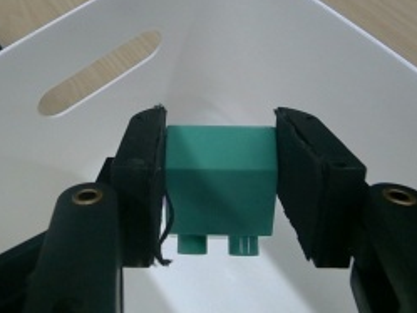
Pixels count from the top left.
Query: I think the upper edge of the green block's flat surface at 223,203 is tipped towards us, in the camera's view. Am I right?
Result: yes
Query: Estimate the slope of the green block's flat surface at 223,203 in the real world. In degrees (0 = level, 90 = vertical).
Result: 44°
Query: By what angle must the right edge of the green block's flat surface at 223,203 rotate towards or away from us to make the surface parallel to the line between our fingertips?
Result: turn it 3° away from us
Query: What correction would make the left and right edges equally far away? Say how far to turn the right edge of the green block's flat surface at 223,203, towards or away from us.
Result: turn it 3° towards us
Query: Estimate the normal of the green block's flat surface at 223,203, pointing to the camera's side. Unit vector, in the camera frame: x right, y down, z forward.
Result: [0.01, 0.38, -0.93]
